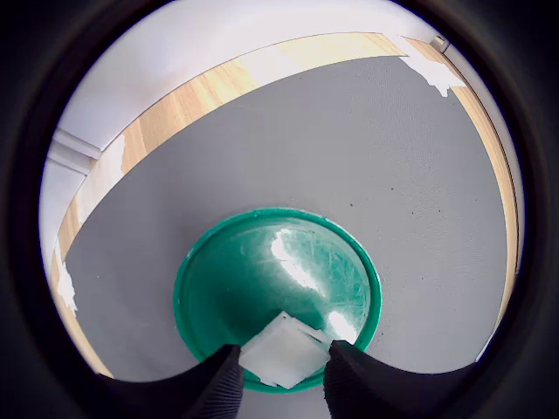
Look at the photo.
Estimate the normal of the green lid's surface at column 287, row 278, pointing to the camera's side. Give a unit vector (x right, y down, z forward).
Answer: [-0.02, -0.10, -0.99]
